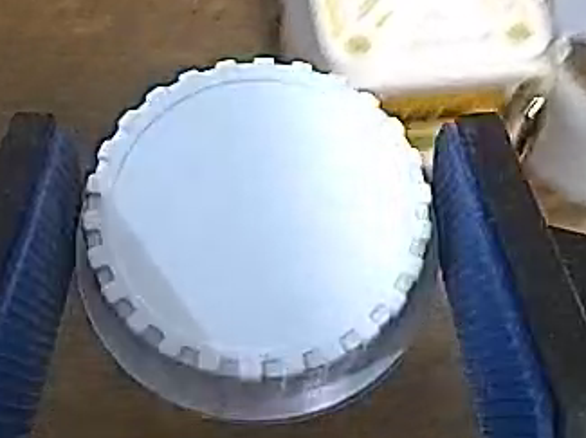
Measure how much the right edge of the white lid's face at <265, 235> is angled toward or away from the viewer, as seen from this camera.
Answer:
2° away
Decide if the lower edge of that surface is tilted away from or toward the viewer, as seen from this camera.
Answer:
toward
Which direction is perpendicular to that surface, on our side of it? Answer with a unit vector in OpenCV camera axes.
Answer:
x=0.06, y=-0.36, z=-0.93
